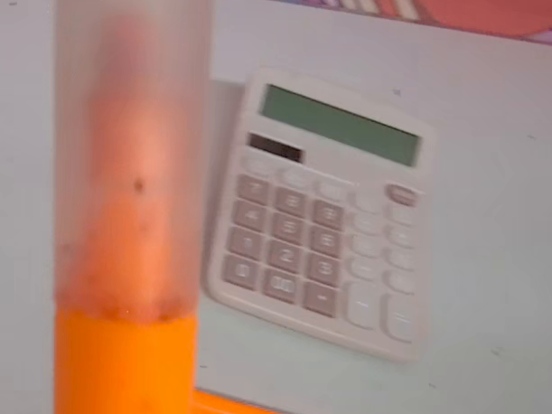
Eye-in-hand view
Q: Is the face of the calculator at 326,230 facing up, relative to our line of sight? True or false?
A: True.
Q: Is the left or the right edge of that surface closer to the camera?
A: The left edge.
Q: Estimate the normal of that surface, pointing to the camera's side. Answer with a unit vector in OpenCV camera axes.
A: x=0.38, y=-0.54, z=-0.75
